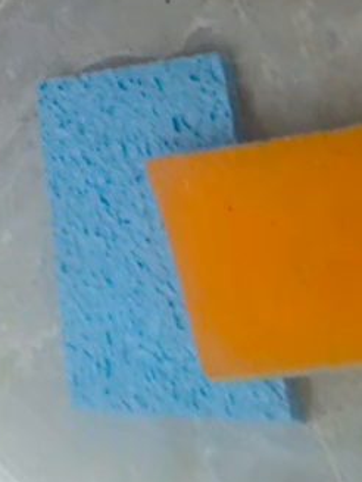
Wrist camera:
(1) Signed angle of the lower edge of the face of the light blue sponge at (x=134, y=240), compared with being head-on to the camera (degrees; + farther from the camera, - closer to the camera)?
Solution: -7
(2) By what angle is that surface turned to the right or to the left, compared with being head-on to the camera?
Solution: To the left by 19°.
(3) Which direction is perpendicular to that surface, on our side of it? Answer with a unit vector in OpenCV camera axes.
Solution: [-0.29, -0.11, -0.95]
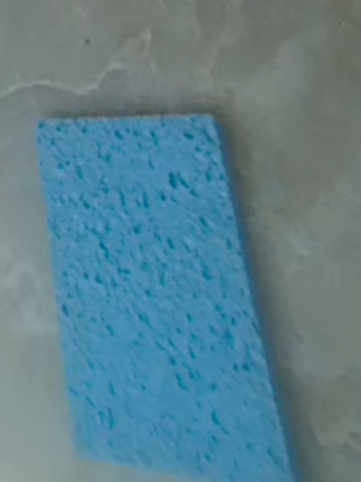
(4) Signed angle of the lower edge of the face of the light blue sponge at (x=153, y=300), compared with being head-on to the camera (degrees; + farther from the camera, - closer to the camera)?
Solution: -4
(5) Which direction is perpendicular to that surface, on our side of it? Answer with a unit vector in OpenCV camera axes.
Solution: [-0.25, -0.10, -0.96]
